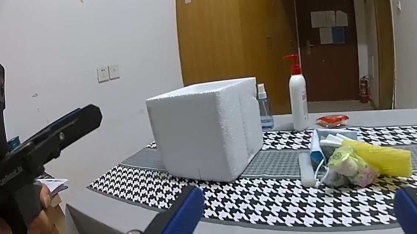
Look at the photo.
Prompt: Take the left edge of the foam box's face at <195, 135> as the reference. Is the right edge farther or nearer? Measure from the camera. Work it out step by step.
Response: Normal (right, down, forward): (-0.51, 0.28, -0.81)
Result: nearer

